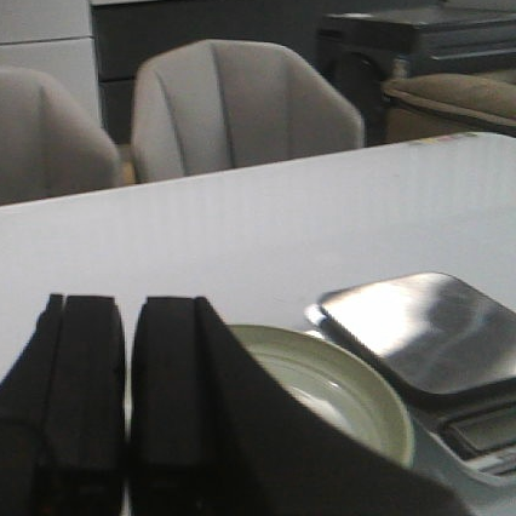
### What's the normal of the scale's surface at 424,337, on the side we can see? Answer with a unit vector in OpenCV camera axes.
x=0.03, y=-0.89, z=-0.46

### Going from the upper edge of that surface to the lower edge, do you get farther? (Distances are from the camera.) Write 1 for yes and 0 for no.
0

